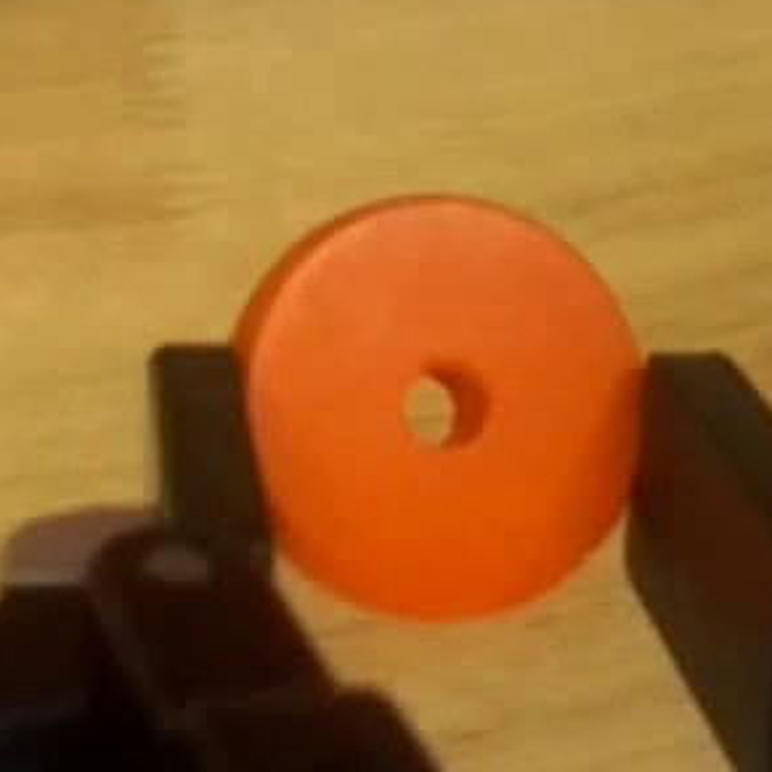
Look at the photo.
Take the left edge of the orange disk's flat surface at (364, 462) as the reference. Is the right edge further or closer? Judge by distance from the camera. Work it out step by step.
Normal (right, down, forward): (0.24, -0.04, -0.97)
Result: further
